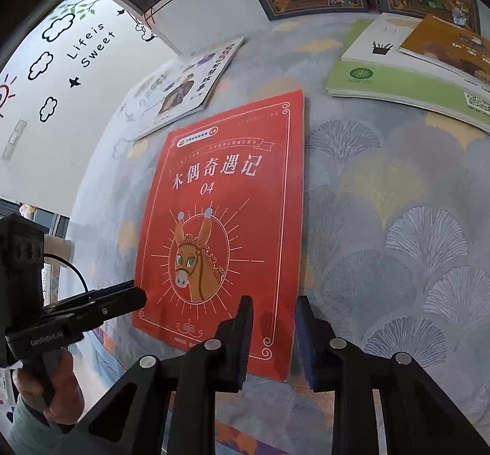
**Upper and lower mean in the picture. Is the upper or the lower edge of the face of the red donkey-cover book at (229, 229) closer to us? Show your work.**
Normal (right, down, forward): [-0.50, -0.27, -0.82]
Result: The lower edge.

